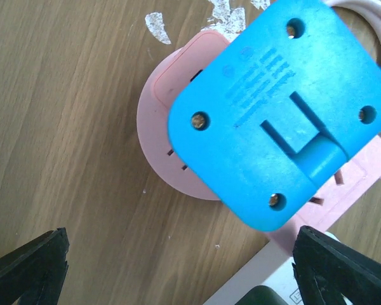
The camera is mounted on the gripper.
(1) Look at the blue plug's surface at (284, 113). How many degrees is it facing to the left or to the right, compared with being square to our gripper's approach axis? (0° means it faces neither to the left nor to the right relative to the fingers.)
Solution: 0 deg.
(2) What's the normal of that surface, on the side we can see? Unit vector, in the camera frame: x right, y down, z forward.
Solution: (0.05, 0.05, -1.00)
